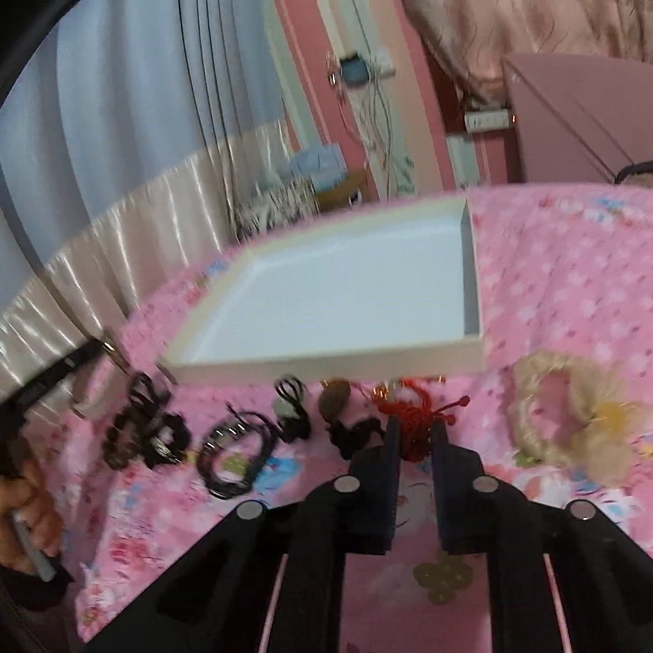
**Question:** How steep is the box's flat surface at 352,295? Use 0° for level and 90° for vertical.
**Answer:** 1°

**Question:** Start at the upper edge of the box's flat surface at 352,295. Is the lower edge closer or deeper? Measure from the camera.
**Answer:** closer

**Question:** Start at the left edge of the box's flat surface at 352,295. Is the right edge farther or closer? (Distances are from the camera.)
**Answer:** closer

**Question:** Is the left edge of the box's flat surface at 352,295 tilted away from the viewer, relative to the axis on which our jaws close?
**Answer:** yep

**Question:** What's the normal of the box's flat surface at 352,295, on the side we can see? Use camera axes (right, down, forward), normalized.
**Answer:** x=-0.40, y=-0.72, z=-0.57

